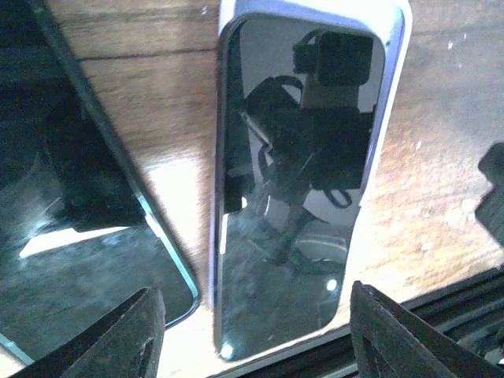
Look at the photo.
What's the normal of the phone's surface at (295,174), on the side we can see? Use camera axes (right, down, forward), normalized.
(0.35, 0.38, -0.86)
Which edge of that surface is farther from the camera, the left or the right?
Right
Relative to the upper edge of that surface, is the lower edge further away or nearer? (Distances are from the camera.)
Further away
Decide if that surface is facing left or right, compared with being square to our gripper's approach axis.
Right
